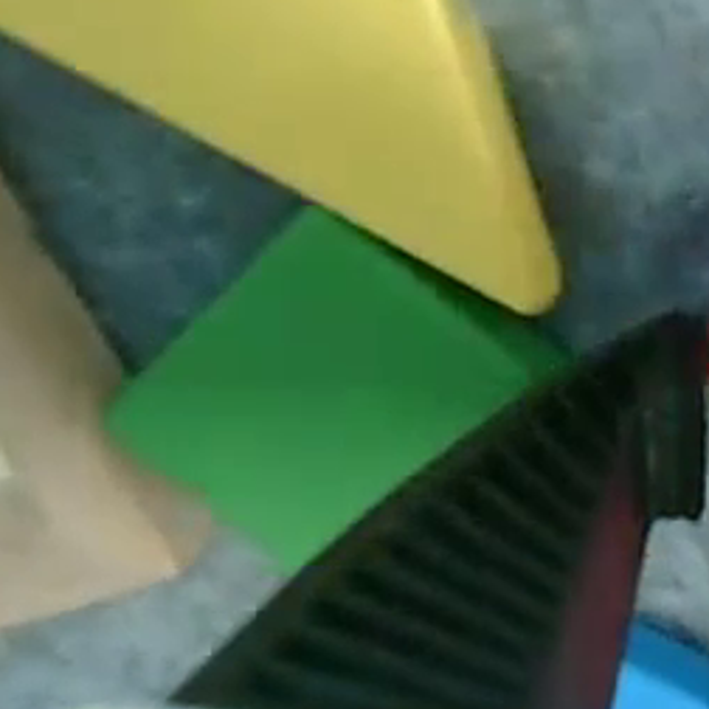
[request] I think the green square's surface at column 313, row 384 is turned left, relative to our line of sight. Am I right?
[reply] yes
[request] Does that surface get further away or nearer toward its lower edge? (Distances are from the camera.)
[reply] further away
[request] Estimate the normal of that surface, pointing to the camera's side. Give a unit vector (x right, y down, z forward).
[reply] (-0.33, 0.49, -0.80)
